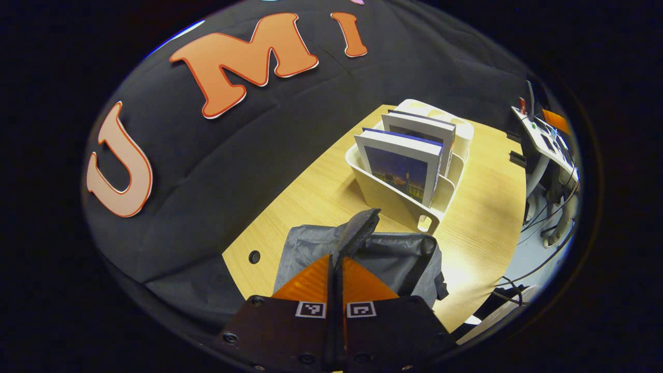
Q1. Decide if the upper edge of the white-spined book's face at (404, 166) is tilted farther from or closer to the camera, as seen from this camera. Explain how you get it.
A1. Normal (right, down, forward): x=-0.65, y=0.69, z=-0.32
Result: closer

